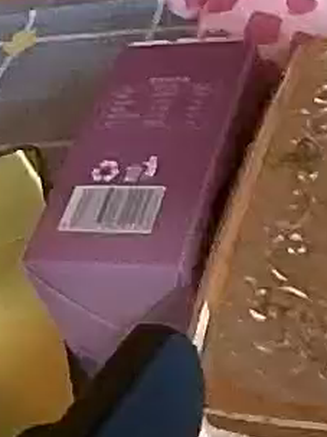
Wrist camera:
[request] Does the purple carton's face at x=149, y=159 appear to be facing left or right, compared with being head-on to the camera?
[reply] Left.
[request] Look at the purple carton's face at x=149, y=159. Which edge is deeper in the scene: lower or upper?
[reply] The upper edge.
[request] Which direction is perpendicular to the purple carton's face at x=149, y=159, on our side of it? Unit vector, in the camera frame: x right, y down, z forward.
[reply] x=-0.29, y=-0.68, z=-0.67
